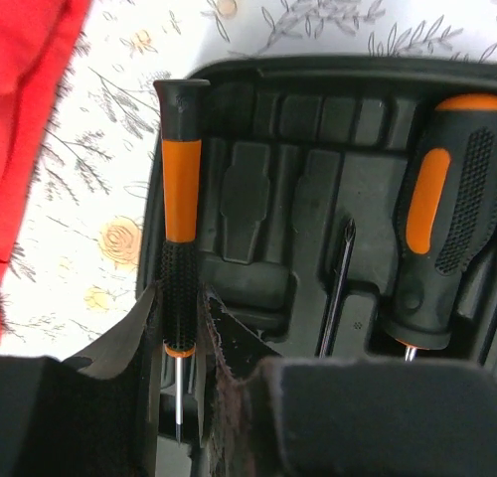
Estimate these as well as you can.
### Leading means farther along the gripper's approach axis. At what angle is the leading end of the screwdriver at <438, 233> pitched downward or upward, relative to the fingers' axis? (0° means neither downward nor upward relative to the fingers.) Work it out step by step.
Ends: upper <468, 94>; lower <410, 361>
Axis, lower to upper (right, down, forward): x=0.05, y=-0.95, z=-0.30
Fingers: x=-0.10, y=-0.76, z=0.64
Result: 58 deg up.

